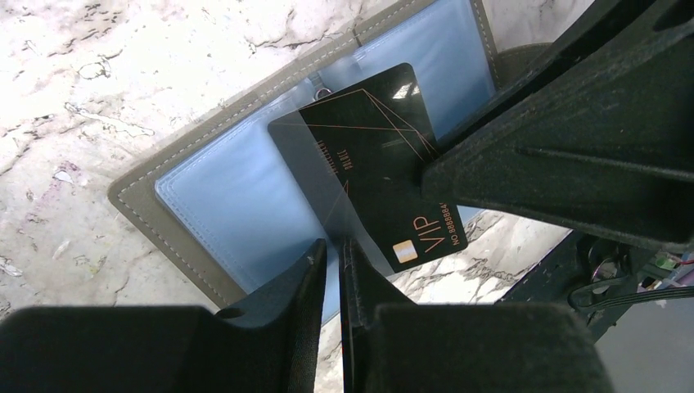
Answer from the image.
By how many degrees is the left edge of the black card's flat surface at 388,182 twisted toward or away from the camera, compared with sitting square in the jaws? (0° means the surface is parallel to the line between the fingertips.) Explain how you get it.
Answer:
Normal (right, down, forward): x=0.04, y=0.47, z=-0.88
Line between the fingertips: x=1.00, y=0.00, z=0.00
Result: toward by 2°
